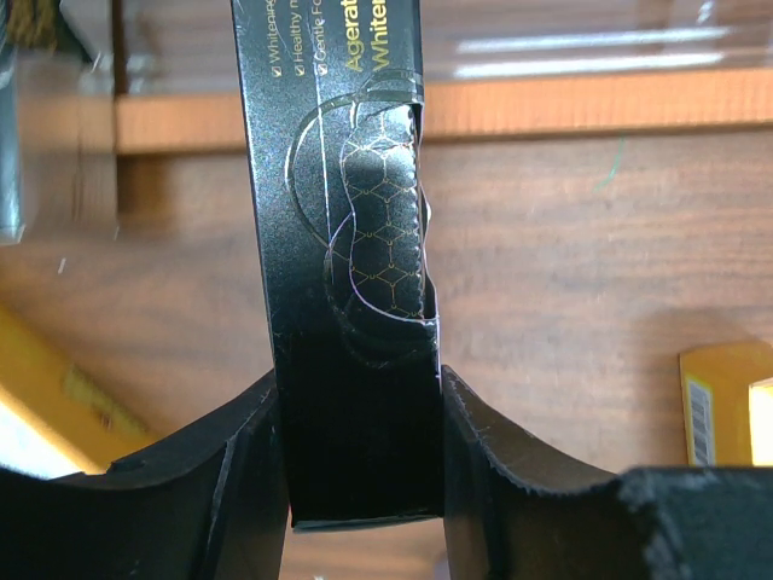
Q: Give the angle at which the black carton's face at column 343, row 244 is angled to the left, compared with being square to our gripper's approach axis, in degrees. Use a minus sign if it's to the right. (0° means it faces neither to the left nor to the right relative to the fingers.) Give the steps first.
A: Normal (right, down, forward): (0.01, 0.12, -0.99)
Fingers: (0.00, -0.74, 0.67)
Result: 0
